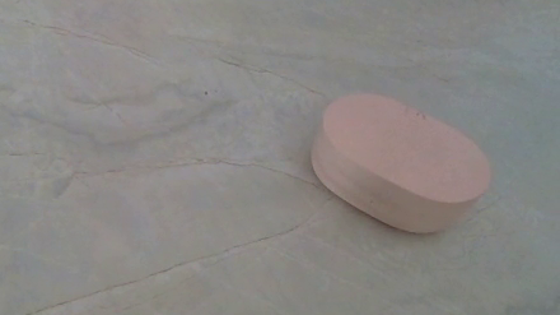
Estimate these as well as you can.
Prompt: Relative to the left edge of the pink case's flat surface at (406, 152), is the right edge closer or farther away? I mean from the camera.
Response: Farther away

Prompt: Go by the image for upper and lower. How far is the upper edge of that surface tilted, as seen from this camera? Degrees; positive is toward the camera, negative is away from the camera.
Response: -42

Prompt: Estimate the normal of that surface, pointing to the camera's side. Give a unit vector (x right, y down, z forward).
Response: (0.21, -0.62, -0.76)

